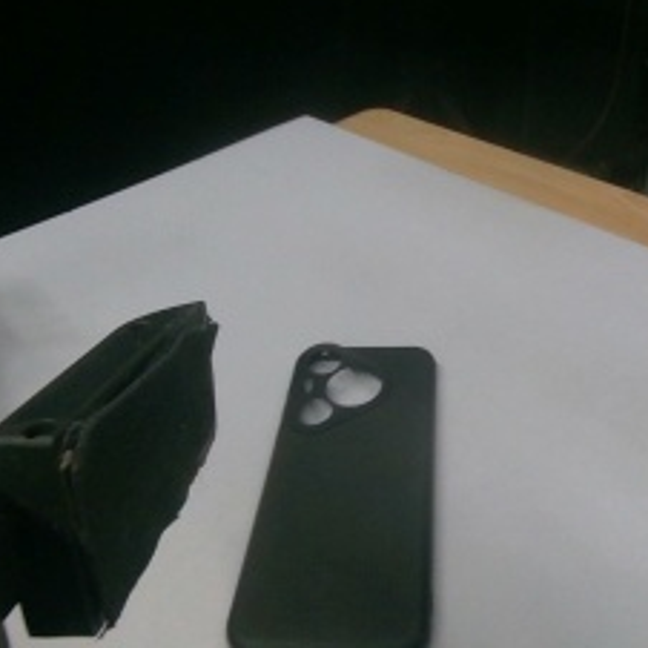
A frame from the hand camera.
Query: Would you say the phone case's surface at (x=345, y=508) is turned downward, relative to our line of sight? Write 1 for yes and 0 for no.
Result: 0
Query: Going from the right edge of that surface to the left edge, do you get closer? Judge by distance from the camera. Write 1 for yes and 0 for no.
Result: 0
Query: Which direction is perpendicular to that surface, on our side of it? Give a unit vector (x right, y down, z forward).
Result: [-0.15, -0.75, -0.64]
